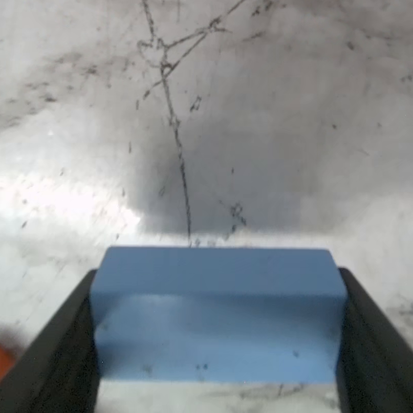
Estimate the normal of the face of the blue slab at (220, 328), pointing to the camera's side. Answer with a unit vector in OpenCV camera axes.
(-0.02, 0.57, -0.82)
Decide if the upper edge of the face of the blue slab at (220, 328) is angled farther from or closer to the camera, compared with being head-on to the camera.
Closer
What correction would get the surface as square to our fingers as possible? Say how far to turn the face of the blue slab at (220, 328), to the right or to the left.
Turn it left by 1°
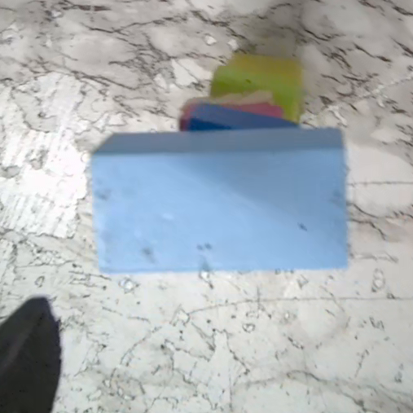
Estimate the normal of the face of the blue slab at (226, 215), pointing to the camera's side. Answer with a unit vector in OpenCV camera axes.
(-0.18, 0.41, -0.89)
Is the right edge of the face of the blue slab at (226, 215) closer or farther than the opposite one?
Closer
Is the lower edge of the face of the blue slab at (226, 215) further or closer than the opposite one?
Further
